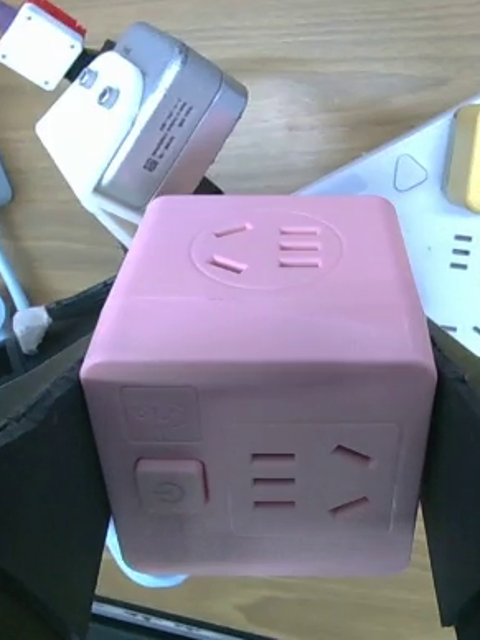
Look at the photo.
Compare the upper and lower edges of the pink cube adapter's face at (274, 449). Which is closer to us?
upper
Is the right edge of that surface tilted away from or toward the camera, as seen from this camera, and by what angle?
3° toward
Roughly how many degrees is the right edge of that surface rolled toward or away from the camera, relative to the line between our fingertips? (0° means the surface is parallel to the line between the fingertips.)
1° toward
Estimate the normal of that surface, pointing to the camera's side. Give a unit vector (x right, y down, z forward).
(-0.09, 0.54, -0.84)
